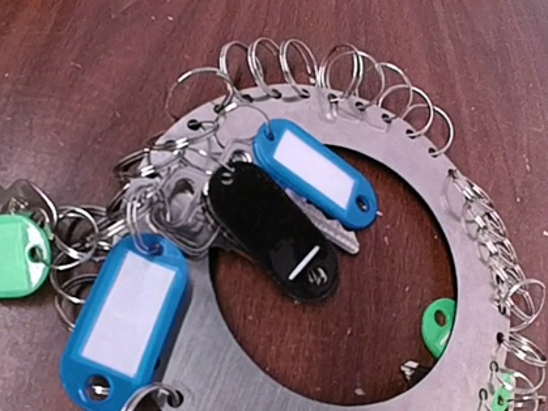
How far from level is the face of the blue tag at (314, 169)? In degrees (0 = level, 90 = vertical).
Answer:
9 degrees
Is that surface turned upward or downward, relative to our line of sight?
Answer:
up
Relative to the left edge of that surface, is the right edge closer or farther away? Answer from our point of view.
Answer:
farther away
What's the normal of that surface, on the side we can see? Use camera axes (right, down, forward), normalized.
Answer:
[0.41, -0.31, -0.86]
